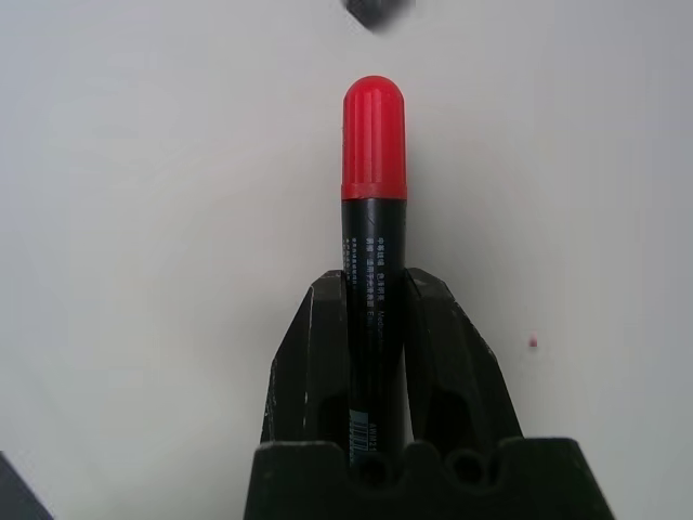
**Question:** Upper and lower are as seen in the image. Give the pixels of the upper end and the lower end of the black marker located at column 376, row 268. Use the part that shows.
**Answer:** column 374, row 77 and column 377, row 463

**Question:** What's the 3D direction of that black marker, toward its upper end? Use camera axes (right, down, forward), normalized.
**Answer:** x=-0.01, y=-1.00, z=-0.04

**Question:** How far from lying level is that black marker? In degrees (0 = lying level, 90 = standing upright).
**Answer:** 4°

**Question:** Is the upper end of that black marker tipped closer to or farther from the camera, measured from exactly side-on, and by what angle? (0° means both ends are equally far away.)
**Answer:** closer by 4°

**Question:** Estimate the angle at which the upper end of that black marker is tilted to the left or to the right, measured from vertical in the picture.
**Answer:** 0°

